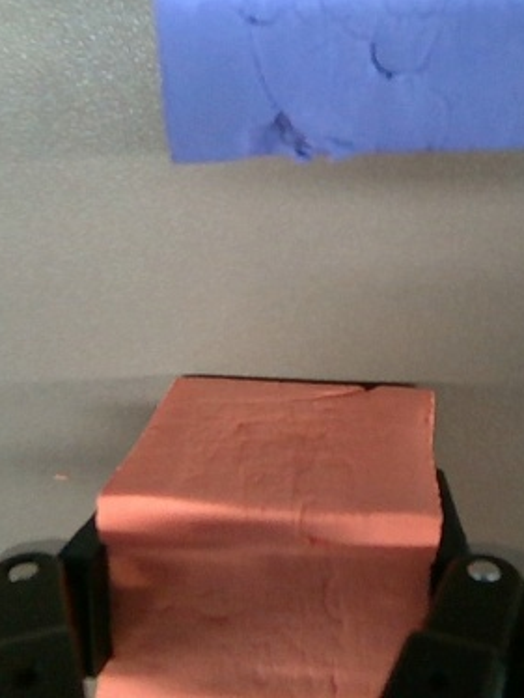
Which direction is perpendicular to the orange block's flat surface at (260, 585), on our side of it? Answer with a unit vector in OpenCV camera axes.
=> [-0.13, 0.30, -0.95]
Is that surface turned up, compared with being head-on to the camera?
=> No.
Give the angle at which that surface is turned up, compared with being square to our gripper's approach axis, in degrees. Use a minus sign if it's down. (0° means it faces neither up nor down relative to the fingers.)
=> -5
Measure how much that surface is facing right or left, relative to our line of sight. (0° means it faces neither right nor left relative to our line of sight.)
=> Left by 9°.
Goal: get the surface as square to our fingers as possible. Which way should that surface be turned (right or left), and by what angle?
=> Turn it right by 2°.
